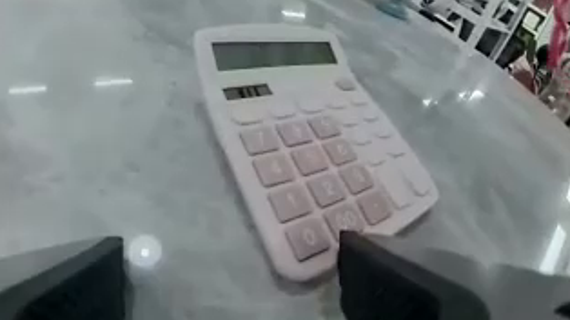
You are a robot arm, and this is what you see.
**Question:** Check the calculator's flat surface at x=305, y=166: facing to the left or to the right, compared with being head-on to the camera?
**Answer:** Right

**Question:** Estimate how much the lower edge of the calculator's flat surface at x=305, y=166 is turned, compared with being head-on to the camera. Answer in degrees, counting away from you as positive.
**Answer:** -33

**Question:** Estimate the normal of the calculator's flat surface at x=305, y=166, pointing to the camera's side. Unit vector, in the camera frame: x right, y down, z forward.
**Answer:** [0.36, -0.51, -0.78]

